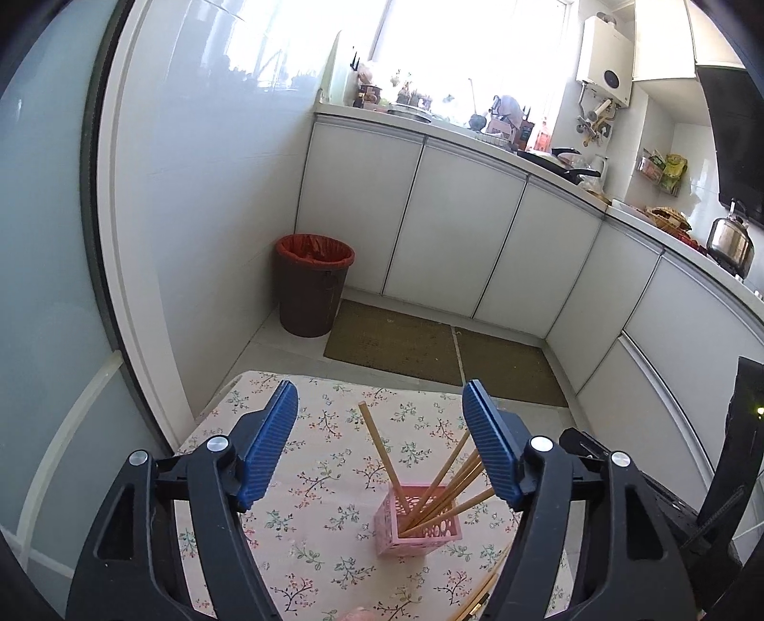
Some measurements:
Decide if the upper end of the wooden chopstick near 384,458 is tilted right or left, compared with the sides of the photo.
left

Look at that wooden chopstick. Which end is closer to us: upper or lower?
upper

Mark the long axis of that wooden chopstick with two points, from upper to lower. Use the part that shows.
361,401 and 409,514

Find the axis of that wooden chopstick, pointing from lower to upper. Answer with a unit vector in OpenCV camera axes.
(-0.32, -0.94, -0.09)

